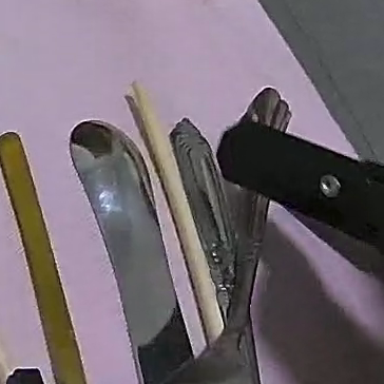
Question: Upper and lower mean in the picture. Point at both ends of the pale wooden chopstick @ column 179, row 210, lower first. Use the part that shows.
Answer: column 217, row 339 and column 134, row 82

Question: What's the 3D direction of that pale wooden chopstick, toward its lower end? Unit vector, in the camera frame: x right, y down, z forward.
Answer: (0.29, 0.83, -0.48)

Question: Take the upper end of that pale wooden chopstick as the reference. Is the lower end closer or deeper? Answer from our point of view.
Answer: closer

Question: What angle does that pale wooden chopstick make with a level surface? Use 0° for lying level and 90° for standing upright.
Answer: 1°

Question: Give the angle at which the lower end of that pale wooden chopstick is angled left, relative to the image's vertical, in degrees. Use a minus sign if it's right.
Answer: -18

